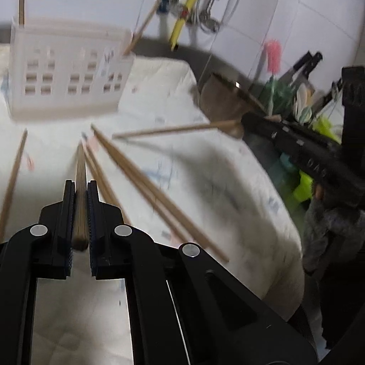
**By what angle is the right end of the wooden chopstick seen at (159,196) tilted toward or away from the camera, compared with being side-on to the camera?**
6° toward

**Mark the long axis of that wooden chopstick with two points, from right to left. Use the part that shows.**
(226,262) and (88,128)

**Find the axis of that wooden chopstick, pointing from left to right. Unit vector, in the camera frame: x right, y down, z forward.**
x=0.74, y=0.67, z=-0.04

